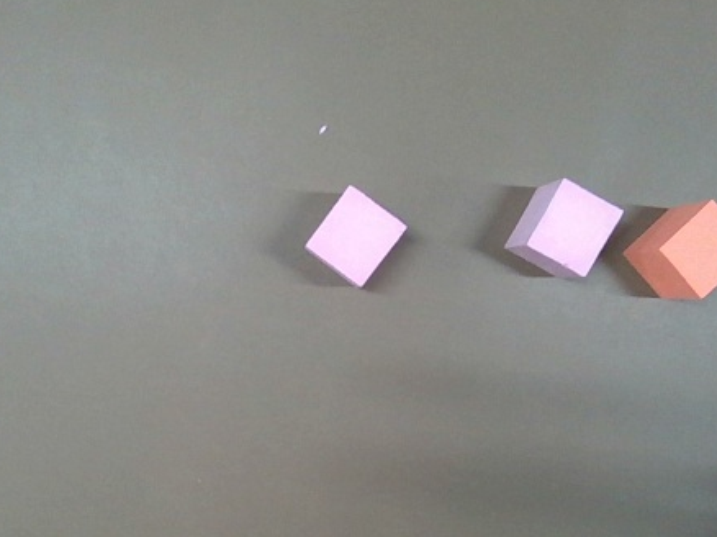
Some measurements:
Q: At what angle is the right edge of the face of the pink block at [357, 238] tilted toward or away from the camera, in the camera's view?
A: 5 deg away
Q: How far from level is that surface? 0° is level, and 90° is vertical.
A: 1 deg
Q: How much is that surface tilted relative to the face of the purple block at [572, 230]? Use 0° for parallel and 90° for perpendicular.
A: 1 deg
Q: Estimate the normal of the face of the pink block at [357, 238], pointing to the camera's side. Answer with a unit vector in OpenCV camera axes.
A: x=0.09, y=-0.02, z=-1.00
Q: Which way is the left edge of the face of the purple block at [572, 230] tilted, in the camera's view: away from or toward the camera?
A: toward
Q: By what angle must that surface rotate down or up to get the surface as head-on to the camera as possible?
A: turn it 4 deg down
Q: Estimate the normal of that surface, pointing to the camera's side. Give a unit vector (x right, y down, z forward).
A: x=0.11, y=-0.02, z=-0.99
